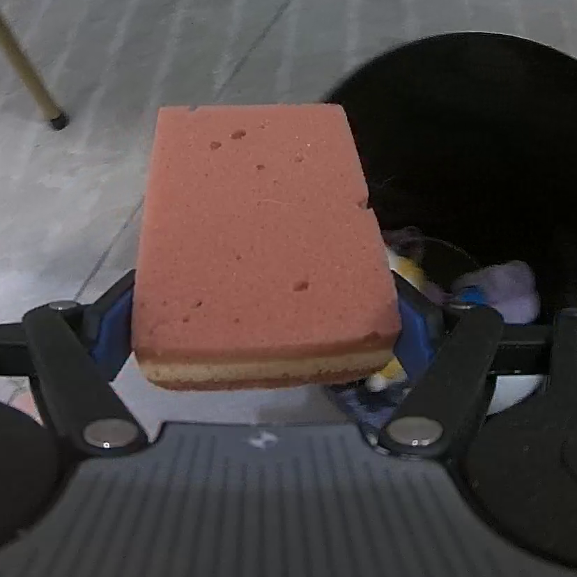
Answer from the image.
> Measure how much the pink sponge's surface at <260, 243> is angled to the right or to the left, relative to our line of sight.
0°
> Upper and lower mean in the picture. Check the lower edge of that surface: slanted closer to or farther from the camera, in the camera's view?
closer to the camera
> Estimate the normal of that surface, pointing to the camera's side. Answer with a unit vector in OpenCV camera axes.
x=0.04, y=-0.54, z=-0.84
